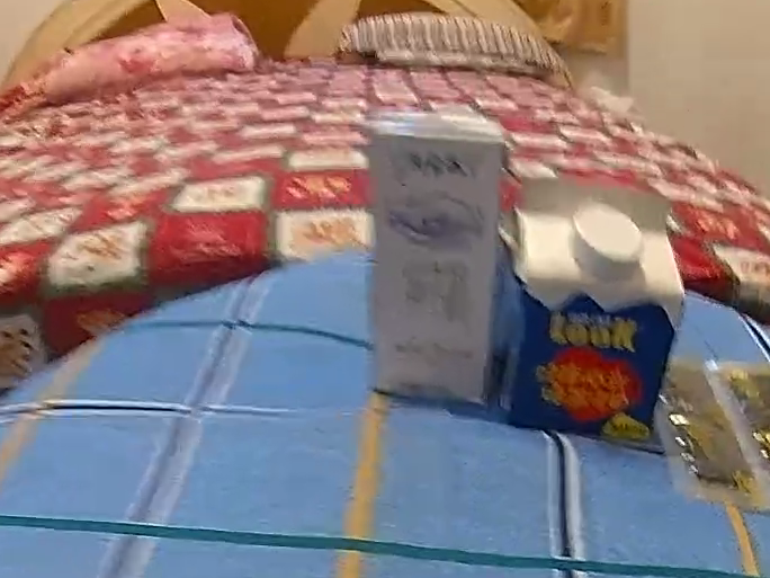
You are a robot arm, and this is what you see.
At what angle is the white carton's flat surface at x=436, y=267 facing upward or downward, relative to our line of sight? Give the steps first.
Normal (right, down, forward): [-0.13, 0.38, -0.92]
Result: Down by 20°
